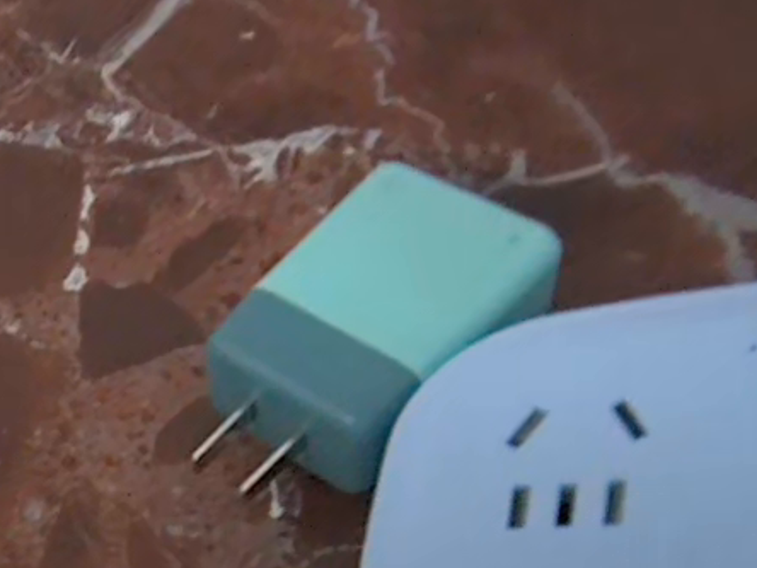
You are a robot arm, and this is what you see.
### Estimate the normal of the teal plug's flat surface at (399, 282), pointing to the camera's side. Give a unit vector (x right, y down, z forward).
(-0.02, -0.61, -0.79)

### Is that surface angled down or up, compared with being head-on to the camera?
Up

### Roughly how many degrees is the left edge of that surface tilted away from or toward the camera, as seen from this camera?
Away by 1 degree

